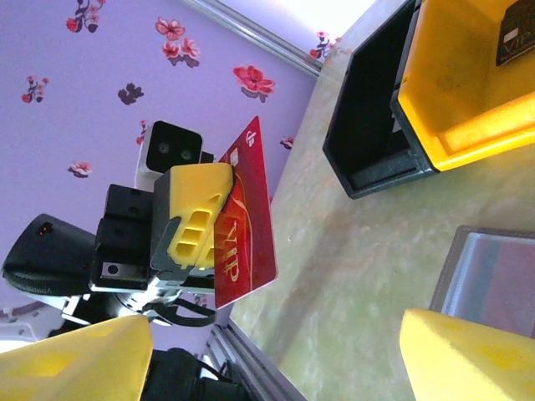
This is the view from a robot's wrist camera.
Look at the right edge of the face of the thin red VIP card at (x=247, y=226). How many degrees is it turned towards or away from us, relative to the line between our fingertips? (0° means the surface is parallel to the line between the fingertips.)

55° towards

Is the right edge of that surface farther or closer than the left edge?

closer

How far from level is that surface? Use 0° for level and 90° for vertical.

19°

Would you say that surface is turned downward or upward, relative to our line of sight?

up

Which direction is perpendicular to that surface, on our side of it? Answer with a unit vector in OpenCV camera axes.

(-0.84, -0.19, -0.51)

